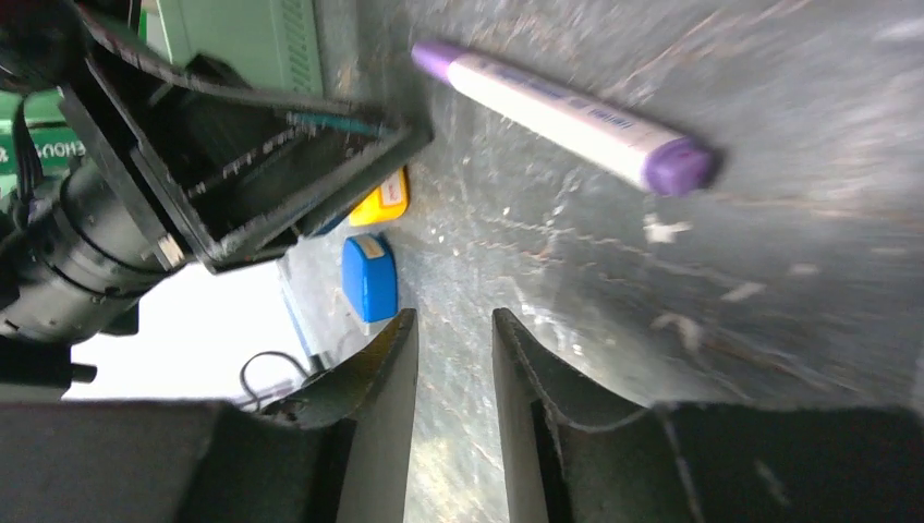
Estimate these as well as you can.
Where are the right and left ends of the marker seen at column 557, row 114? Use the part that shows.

column 704, row 185 and column 413, row 45

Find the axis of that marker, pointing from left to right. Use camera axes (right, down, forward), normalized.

x=0.47, y=0.52, z=-0.72

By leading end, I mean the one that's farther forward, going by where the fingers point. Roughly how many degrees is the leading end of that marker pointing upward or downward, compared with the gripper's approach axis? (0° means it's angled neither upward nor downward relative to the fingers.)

Down by 15°.

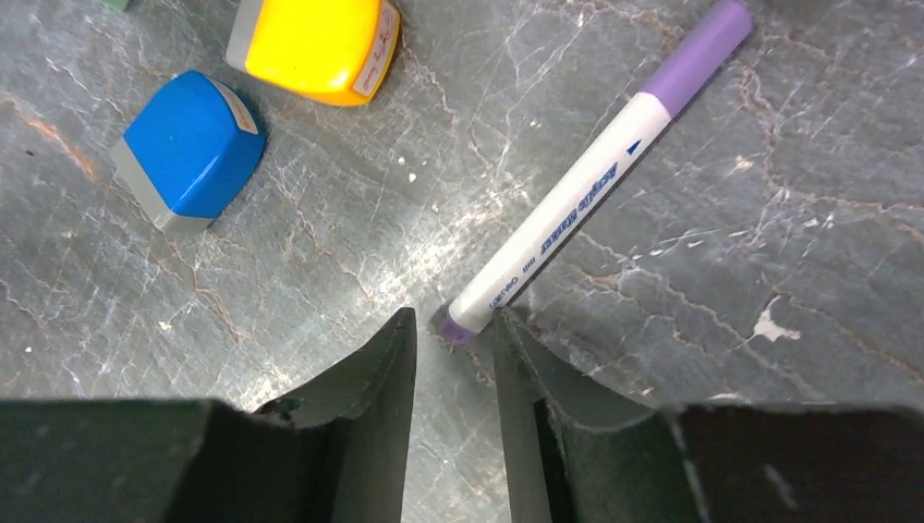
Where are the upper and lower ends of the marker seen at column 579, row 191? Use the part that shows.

column 746, row 5 and column 447, row 338

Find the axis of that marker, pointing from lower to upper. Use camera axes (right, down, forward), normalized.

x=0.64, y=-0.74, z=-0.23

